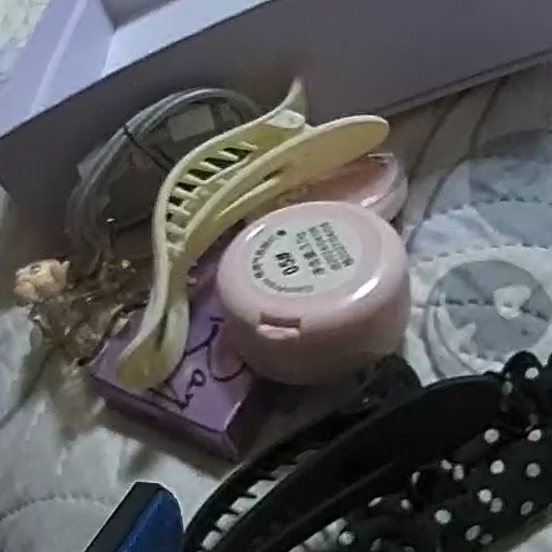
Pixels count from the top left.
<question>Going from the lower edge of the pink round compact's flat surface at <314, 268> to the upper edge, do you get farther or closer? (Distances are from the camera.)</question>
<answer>farther</answer>
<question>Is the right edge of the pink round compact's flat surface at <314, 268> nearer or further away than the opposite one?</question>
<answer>nearer</answer>
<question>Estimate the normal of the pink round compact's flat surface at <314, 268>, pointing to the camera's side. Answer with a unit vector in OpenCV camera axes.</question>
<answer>x=-0.21, y=-0.70, z=-0.69</answer>
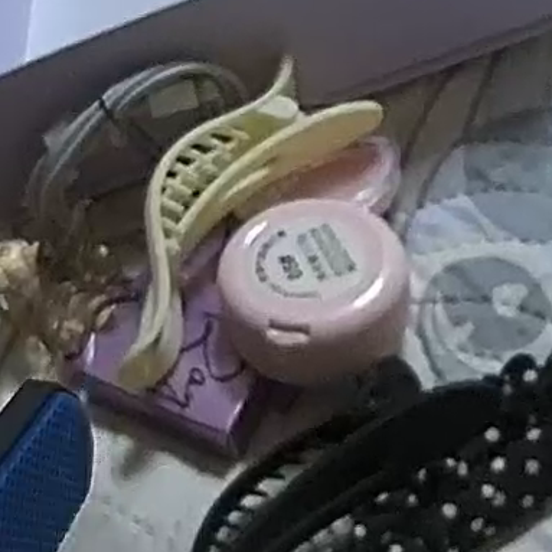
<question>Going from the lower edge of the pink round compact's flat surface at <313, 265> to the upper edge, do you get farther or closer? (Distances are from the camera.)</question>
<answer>farther</answer>
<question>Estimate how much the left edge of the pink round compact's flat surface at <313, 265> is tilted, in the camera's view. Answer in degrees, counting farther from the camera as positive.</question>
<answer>8</answer>
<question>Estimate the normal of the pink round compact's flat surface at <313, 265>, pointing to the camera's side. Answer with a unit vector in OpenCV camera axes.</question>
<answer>x=-0.14, y=-0.64, z=-0.75</answer>
